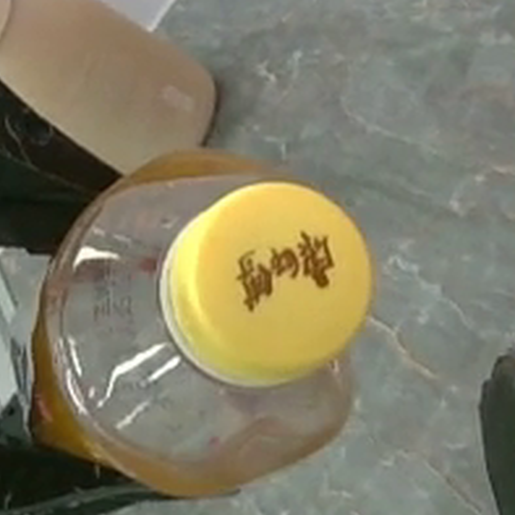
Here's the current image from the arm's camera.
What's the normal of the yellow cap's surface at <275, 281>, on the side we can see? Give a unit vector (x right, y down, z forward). (0.26, -0.13, -0.96)
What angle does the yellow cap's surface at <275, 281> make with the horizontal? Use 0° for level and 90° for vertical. 60 deg
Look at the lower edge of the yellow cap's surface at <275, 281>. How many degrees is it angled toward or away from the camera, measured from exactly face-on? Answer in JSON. {"direction": "toward", "degrees": 7}
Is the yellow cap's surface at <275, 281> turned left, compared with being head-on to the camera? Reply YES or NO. NO
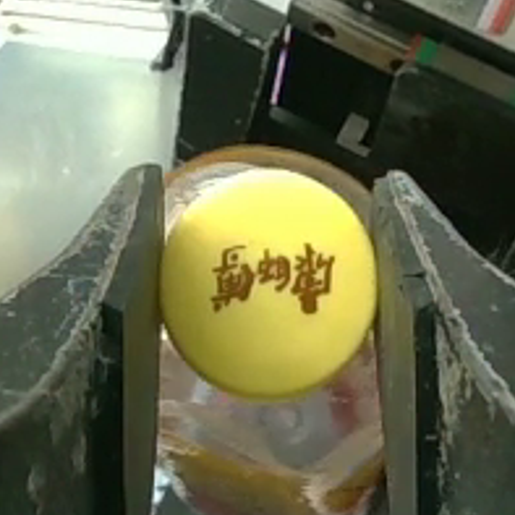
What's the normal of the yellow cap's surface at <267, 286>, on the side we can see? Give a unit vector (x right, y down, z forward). (-0.01, 0.04, -1.00)
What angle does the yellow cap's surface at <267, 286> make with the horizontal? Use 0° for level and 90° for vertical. 47 deg
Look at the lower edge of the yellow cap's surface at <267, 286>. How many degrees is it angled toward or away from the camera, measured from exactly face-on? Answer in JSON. {"direction": "away", "degrees": 4}
